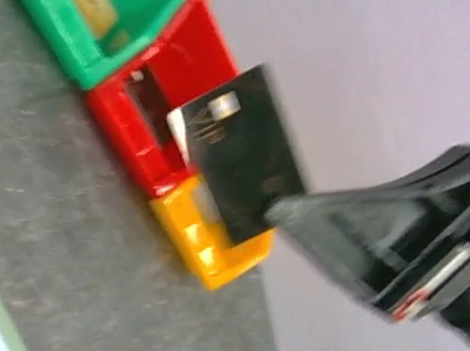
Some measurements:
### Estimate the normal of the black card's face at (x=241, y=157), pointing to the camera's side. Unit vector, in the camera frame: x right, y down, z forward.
[0.27, 0.04, -0.96]

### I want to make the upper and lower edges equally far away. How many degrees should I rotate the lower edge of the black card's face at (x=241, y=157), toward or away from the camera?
turn it toward the camera by 1 degree

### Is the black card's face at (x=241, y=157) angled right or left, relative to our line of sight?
right

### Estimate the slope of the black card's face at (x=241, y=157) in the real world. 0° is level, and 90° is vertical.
53 degrees

